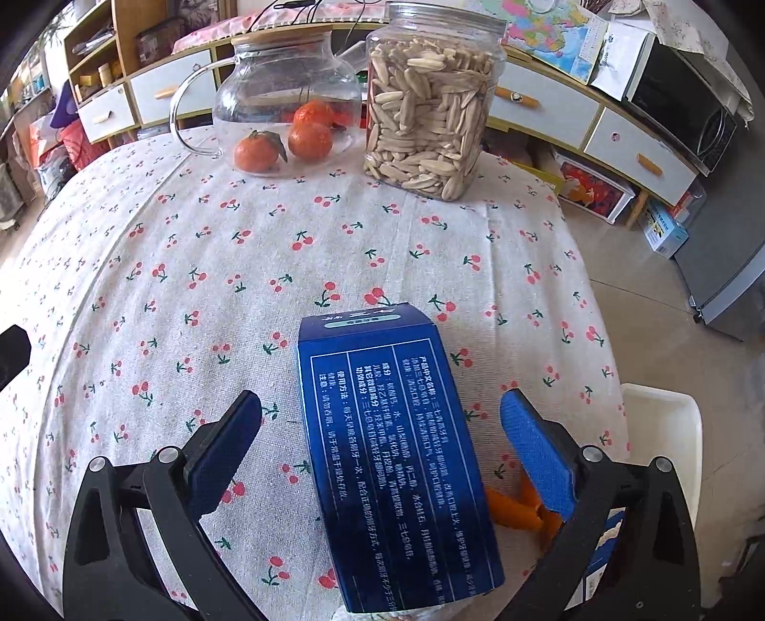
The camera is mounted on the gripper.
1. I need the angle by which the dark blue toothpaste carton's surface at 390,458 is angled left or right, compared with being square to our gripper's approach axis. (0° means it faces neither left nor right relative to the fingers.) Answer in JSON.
{"direction": "right", "degrees": 6}
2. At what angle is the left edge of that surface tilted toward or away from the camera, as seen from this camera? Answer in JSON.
{"direction": "toward", "degrees": 6}
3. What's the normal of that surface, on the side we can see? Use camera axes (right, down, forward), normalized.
x=0.07, y=-0.51, z=-0.86
